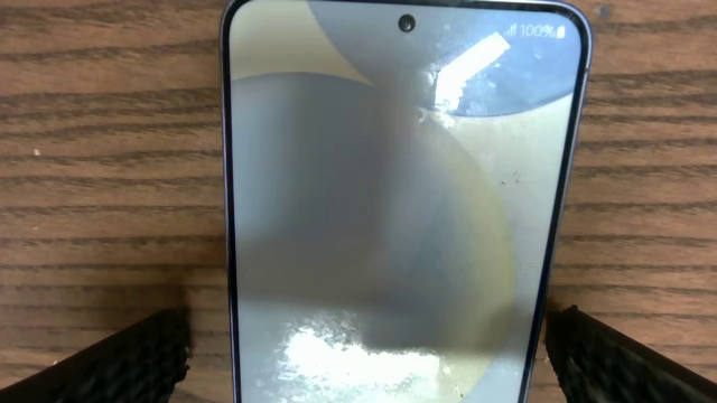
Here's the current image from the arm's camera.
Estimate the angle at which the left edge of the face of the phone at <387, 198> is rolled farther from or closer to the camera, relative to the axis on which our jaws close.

0 deg

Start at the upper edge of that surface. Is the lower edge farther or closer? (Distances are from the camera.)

farther

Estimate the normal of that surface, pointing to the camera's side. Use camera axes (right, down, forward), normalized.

[0.00, 0.25, -0.97]

